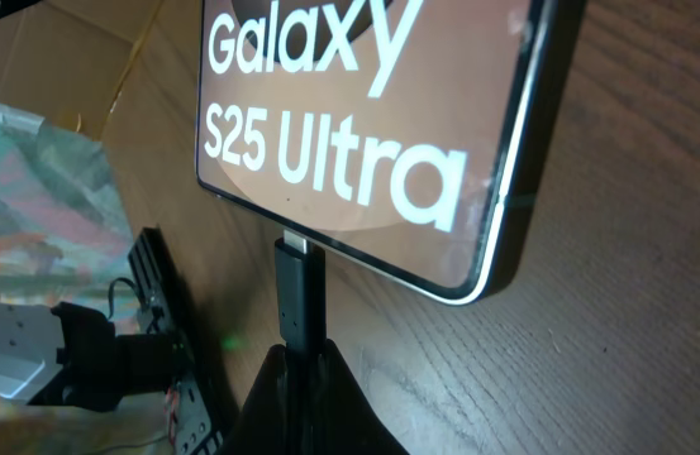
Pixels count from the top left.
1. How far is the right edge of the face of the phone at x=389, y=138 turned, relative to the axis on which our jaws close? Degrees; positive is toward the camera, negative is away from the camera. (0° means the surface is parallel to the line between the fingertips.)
49
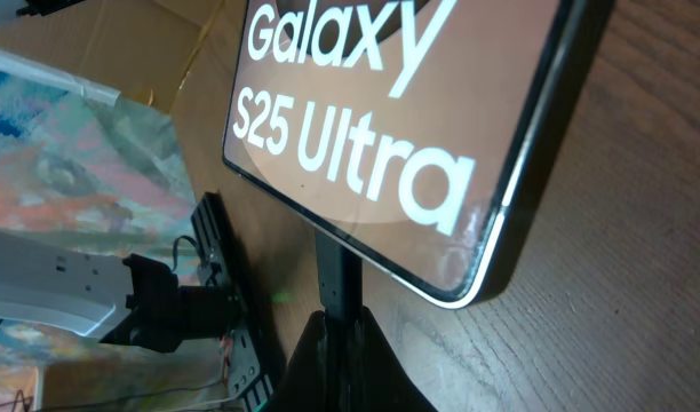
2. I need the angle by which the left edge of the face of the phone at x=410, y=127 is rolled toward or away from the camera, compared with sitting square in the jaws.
46° away from the camera.
